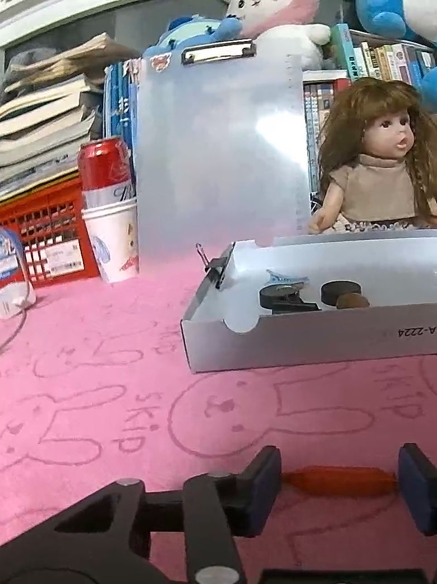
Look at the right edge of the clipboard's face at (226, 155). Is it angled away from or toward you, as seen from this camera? toward me
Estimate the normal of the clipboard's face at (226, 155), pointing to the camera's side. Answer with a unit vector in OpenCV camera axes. x=-0.20, y=0.02, z=-0.98
